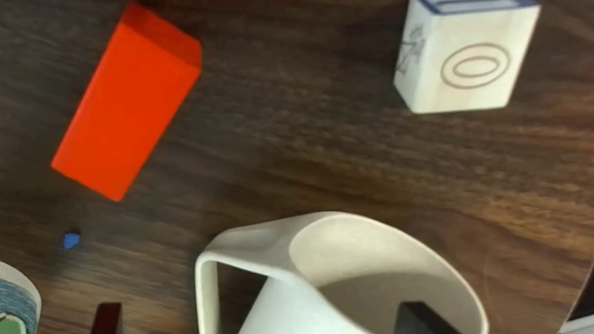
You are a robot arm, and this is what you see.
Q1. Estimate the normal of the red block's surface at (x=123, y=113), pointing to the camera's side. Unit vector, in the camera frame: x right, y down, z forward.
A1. [0.14, 0.51, -0.85]

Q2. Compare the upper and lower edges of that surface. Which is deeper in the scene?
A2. the lower edge

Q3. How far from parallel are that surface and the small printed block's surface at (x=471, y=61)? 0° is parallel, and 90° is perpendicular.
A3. 3°

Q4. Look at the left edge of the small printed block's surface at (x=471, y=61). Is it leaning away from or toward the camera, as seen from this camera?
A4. toward the camera

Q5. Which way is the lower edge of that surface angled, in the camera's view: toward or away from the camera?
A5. away from the camera

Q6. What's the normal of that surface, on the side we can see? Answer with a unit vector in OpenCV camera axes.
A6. [0.12, 0.47, -0.87]

